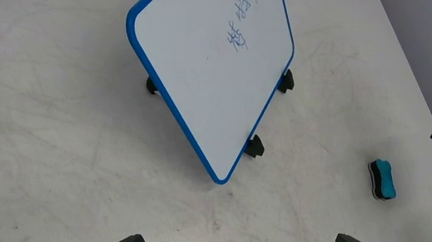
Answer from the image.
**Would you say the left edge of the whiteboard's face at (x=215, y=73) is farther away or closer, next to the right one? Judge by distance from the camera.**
Closer.

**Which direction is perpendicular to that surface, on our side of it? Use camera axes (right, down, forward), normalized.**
[0.82, 0.00, -0.57]

